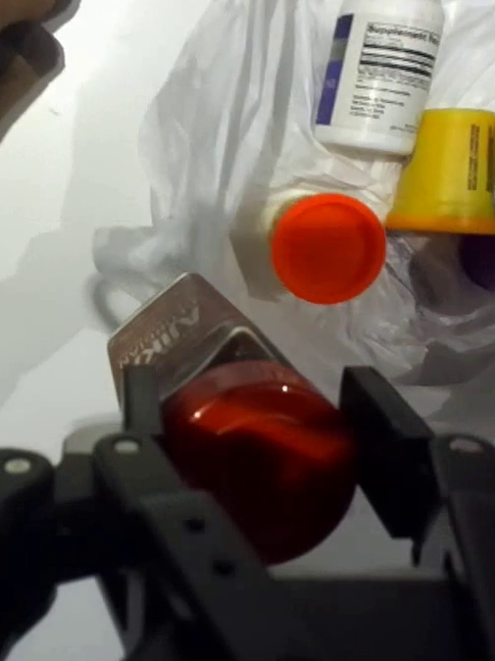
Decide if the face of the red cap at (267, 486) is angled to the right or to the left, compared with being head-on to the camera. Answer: right
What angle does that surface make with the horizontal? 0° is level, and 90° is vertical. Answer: 2°
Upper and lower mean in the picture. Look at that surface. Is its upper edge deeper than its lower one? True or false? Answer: false
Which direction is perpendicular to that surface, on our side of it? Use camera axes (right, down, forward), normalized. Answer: (0.15, 0.31, -0.94)
